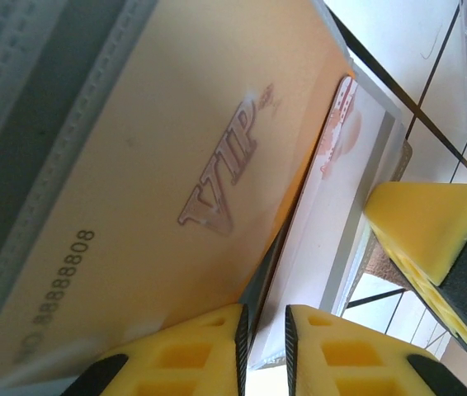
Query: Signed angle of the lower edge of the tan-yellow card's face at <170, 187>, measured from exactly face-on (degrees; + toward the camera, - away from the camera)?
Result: -21
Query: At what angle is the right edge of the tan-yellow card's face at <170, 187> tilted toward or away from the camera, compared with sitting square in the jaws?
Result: 42° away from the camera
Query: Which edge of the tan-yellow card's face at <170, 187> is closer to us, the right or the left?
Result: the left edge
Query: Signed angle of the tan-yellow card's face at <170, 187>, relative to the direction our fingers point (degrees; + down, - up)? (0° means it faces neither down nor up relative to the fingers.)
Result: 1
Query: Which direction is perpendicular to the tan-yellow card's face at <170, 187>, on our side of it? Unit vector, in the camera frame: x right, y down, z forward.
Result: [0.60, 0.34, -0.73]
